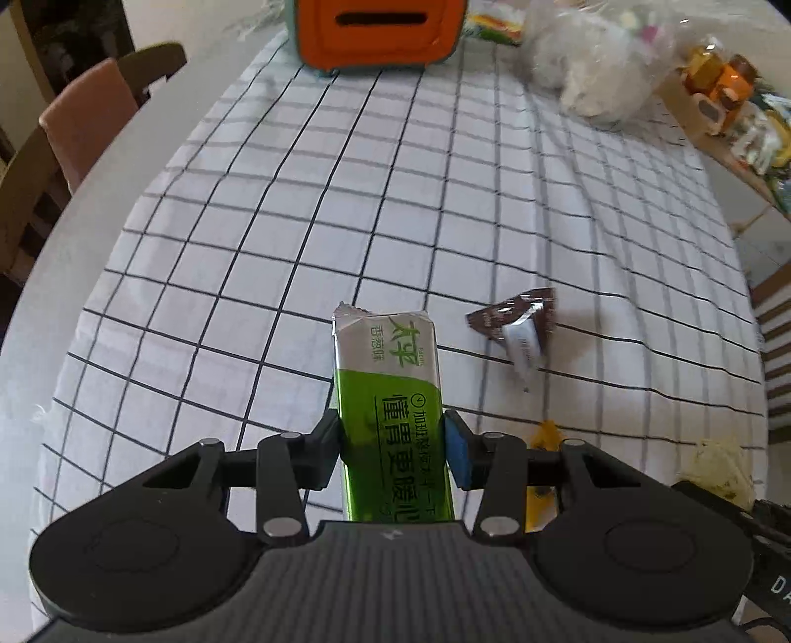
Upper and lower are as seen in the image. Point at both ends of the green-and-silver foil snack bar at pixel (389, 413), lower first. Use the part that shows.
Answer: (403, 528) and (376, 297)
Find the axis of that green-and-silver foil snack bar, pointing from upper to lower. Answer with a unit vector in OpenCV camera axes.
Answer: [0.12, 0.94, -0.32]
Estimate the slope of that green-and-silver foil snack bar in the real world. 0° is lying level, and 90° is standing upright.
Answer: 4 deg
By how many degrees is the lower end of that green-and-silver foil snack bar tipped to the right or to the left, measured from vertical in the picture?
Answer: 7 deg to the right
